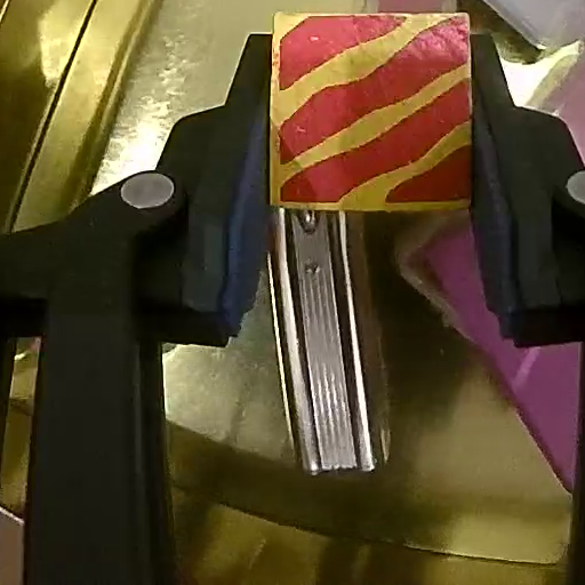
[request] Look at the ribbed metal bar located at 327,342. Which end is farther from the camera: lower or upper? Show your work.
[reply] Ends: upper 315,206; lower 341,475
Axis, lower to upper (right, down, forward): [-0.07, -0.99, -0.12]
Result: The lower end.
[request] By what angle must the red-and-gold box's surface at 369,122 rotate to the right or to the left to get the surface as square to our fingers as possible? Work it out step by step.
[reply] Normal (right, down, forward): [-0.13, 0.26, -0.96]
Fingers: [0.09, -0.75, 0.65]
Result: Turn it to the right by 2 deg.
